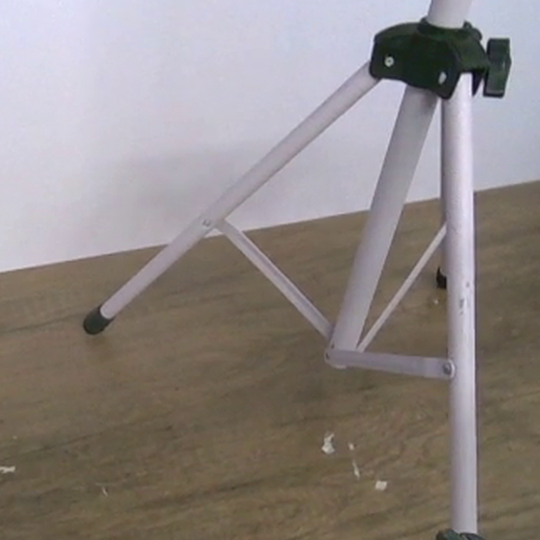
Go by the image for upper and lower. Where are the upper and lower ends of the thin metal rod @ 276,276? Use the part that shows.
221,221 and 332,333
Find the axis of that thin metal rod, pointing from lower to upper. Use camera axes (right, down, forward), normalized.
x=-0.66, y=-0.69, z=-0.31
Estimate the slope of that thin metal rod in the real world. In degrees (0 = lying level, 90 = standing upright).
39°.
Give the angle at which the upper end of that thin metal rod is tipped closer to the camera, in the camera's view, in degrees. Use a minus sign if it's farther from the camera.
19
